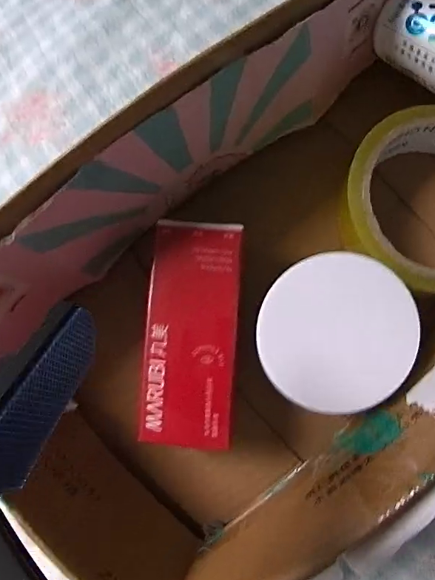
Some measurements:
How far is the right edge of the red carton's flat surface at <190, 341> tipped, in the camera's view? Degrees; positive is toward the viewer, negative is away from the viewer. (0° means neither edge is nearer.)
9

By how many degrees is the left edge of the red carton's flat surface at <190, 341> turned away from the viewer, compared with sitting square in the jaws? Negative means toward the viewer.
-2

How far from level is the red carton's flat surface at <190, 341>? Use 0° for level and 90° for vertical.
3 degrees

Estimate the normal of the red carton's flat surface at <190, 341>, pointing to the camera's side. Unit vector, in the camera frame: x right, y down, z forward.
(-0.10, -0.10, -0.99)

